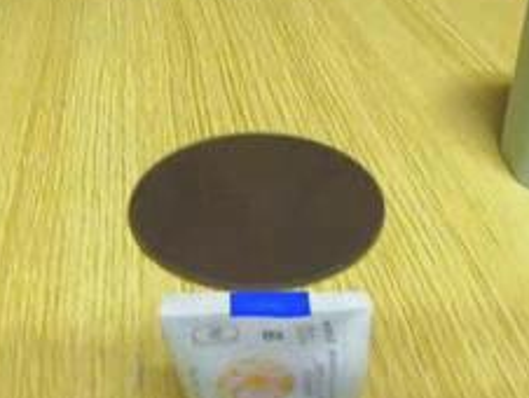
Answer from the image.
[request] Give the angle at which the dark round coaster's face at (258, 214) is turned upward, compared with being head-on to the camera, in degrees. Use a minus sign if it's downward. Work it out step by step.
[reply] Normal (right, down, forward): x=0.00, y=-0.76, z=-0.65
Result: 48
